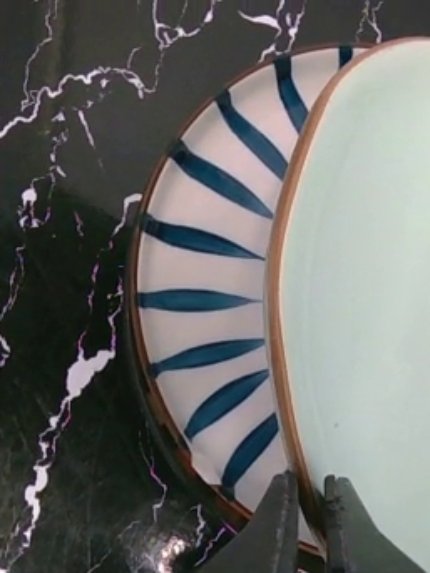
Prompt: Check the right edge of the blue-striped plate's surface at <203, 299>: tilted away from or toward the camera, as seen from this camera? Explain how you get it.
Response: Normal (right, down, forward): (0.33, -0.19, -0.92)
Result: Away from the camera.

